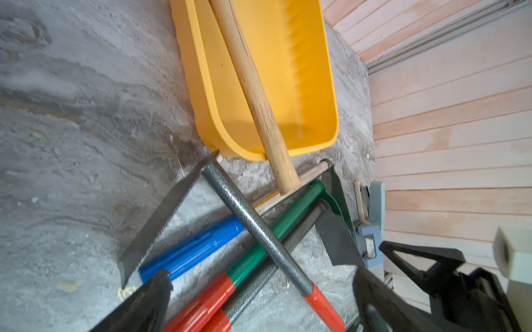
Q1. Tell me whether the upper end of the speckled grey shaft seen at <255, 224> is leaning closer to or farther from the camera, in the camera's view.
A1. Closer to the camera.

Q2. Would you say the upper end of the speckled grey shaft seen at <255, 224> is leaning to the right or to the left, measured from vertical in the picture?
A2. To the left.

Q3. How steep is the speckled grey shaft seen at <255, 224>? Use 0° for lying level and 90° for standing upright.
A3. 3°.

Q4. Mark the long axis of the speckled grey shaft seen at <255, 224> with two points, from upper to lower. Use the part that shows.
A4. <206, 164> and <310, 293>

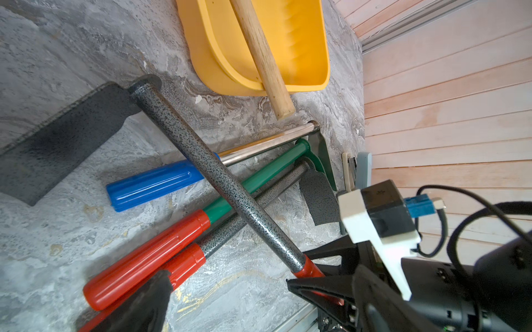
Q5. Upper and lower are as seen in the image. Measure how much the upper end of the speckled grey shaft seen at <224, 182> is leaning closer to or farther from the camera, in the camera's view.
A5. Closer to the camera by 9°.

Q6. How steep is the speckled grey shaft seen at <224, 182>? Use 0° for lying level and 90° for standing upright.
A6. 16°.

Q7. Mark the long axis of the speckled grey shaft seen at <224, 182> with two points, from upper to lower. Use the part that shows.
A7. <137, 86> and <302, 268>

